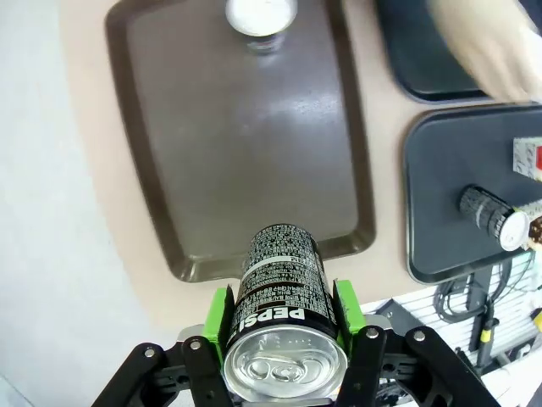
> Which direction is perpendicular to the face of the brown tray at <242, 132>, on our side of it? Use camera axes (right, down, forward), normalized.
x=-0.01, y=0.34, z=-0.94
